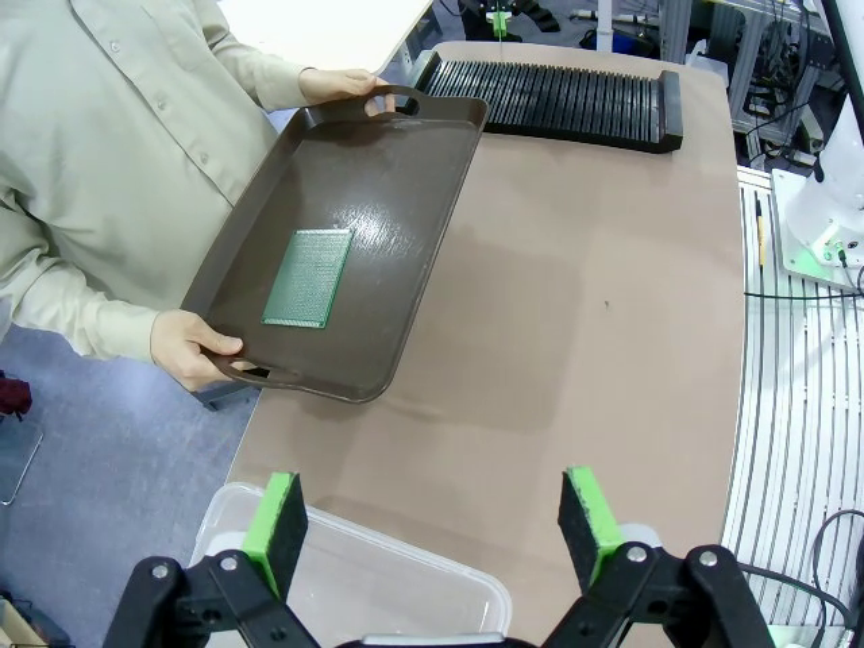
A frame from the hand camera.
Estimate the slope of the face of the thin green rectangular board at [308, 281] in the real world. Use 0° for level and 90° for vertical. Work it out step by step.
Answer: Normal (right, down, forward): (-0.25, -0.44, -0.86)
Up: (-0.20, -0.44, -0.88)
Result: 3°
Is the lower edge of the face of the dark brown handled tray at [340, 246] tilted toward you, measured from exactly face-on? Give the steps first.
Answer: Normal (right, down, forward): (-0.24, -0.44, -0.87)
Result: yes
